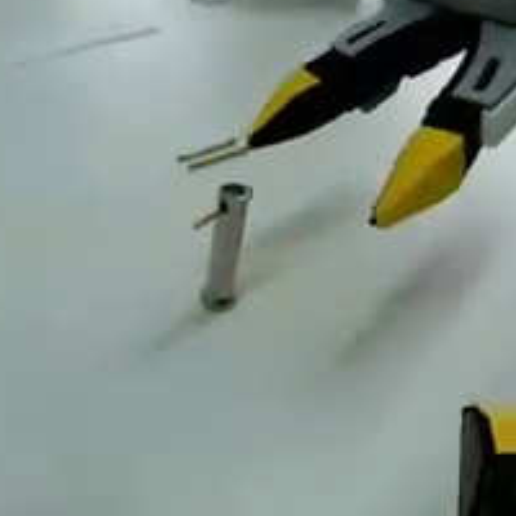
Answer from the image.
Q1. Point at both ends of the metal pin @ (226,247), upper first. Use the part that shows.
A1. (234,183) and (216,311)

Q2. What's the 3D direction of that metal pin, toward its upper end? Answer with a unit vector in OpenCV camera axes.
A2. (0.14, -0.76, -0.63)

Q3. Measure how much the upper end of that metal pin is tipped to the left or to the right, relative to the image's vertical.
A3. Right by 8°

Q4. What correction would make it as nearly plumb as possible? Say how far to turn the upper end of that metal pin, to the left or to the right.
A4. Turn it right by 1°

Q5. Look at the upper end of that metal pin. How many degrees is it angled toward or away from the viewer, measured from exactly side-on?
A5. Toward by 39°

